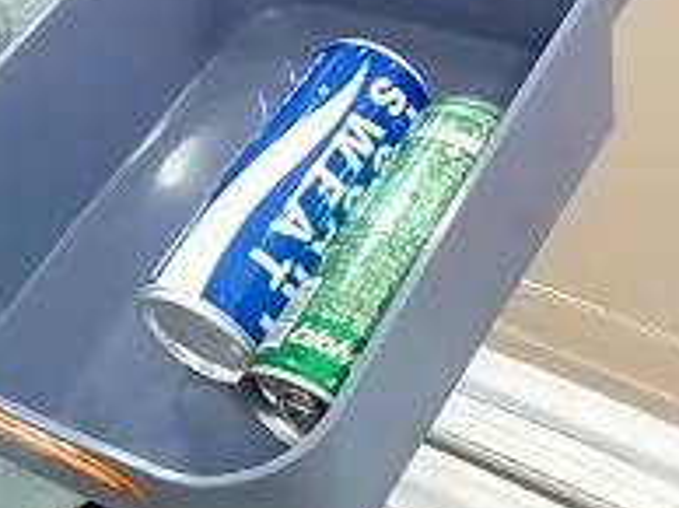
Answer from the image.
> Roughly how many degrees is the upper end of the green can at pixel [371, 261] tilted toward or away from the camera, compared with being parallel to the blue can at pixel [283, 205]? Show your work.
Ends: upper [476, 95]; lower [267, 428]
Axis, lower to upper (right, down, forward): (0.44, -0.69, 0.57)
Other ends: upper [394, 54]; lower [175, 358]
Other axis, lower to upper: (0.49, -0.73, 0.48)
Result: away by 6 degrees
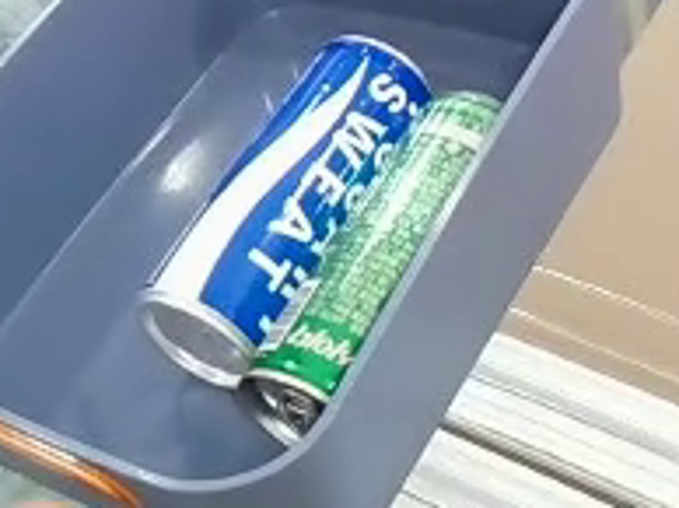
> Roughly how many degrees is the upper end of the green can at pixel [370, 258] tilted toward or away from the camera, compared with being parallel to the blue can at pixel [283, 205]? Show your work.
Ends: upper [480, 90]; lower [261, 428]
Axis, lower to upper (right, down, forward): (0.48, -0.74, 0.46)
Other ends: upper [392, 47]; lower [178, 365]
Other axis, lower to upper: (0.48, -0.76, 0.43)
Result: away by 2 degrees
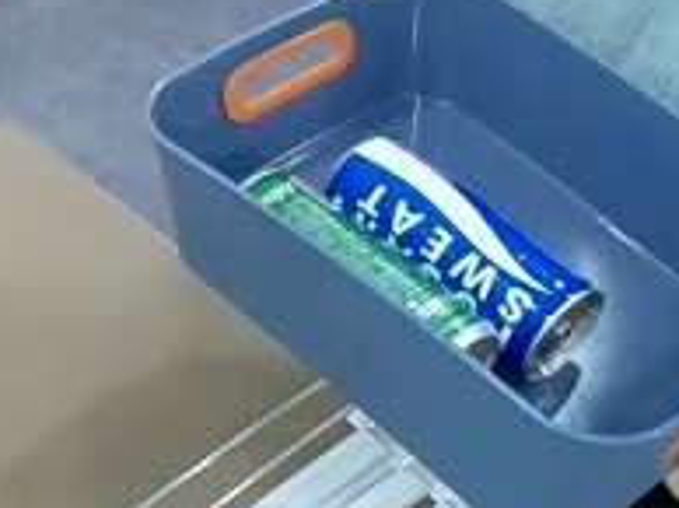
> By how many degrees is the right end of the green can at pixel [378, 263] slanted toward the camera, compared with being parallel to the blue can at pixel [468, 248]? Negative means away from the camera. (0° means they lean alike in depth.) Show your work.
Ends: right [500, 355]; left [253, 175]
Axis, left to right (right, down, forward): (0.74, 0.55, -0.38)
Other ends: right [586, 344]; left [346, 156]
Other axis, left to right: (0.68, 0.56, -0.47)
Result: -6
